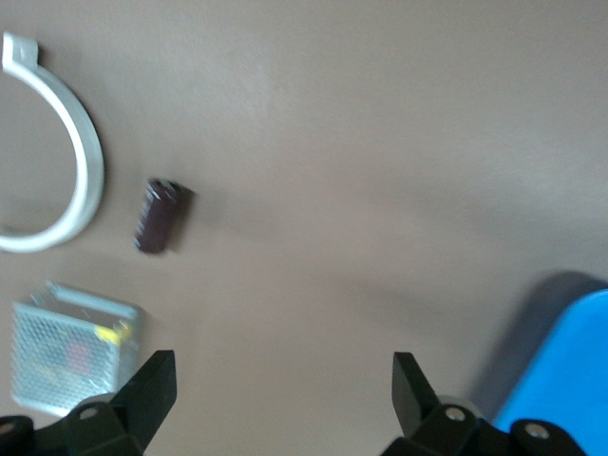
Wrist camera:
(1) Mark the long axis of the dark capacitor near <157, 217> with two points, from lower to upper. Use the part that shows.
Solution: <146, 253> and <169, 181>
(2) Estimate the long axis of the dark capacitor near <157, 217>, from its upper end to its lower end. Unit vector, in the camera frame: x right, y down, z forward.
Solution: (-0.37, 0.91, 0.18)
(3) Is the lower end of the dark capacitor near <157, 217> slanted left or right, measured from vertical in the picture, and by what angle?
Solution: 18 deg left.
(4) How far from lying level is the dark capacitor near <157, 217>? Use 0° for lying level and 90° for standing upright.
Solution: 5 deg.
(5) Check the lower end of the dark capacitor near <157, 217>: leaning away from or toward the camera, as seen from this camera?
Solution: Away.
